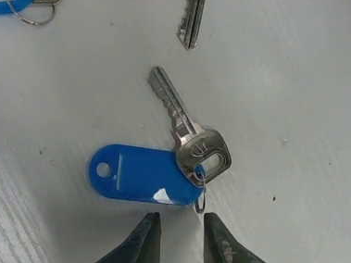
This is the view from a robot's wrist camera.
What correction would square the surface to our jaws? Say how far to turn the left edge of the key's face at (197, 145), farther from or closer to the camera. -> turn it 21° farther from the camera
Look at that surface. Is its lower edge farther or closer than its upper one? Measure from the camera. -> closer
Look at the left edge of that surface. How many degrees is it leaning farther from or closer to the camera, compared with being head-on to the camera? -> 23° closer
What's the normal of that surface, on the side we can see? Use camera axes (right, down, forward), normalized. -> [0.33, -0.20, -0.92]
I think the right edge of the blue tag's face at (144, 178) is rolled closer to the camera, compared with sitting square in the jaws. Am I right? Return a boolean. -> false
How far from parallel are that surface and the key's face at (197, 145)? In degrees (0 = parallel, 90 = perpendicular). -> 5°
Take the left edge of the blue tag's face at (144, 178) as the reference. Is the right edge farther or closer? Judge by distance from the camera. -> farther
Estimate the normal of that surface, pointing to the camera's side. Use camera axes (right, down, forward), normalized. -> [0.28, -0.14, -0.95]
